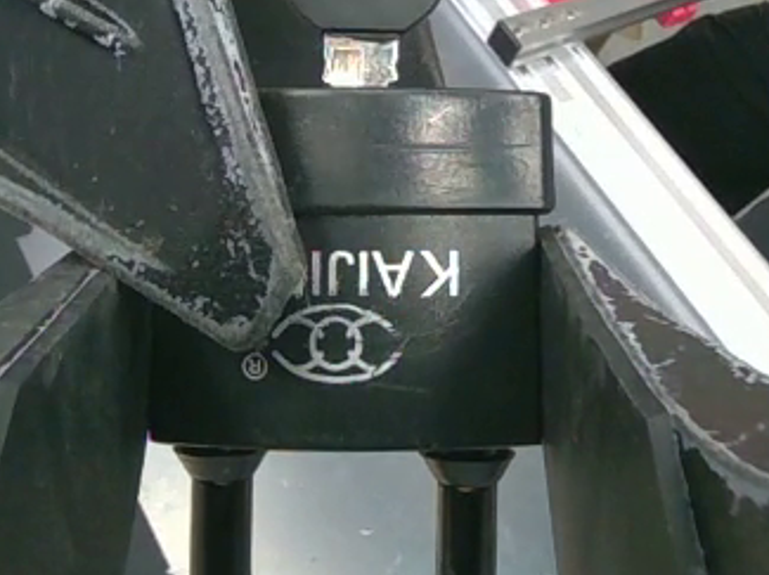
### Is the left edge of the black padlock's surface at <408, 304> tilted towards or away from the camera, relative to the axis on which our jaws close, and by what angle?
0°

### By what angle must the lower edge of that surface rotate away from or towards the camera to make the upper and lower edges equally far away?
turn it towards the camera by 7°

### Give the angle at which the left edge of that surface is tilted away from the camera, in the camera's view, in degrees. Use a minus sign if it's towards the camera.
-1

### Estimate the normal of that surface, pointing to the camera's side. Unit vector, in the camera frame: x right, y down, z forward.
x=0.00, y=0.10, z=-0.99

